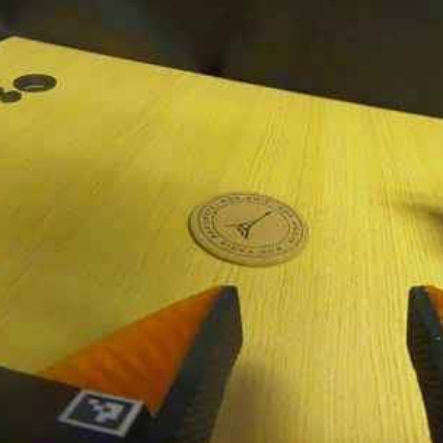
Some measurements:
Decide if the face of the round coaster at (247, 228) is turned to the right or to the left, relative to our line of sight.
to the right
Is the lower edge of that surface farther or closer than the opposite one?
closer
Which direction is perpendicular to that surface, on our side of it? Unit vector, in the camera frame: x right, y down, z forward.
(0.09, -0.73, -0.67)
